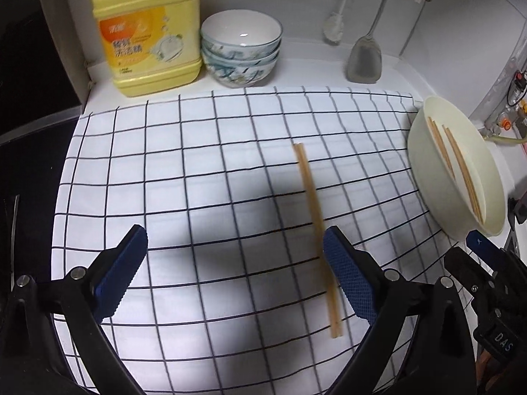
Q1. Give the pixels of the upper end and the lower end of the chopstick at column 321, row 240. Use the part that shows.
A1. column 296, row 142 and column 335, row 337

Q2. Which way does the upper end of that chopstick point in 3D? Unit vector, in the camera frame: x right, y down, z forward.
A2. (-0.15, -0.91, 0.38)

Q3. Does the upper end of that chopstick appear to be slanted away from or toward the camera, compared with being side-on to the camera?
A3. away from the camera

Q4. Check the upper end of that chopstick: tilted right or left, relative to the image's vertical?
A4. left

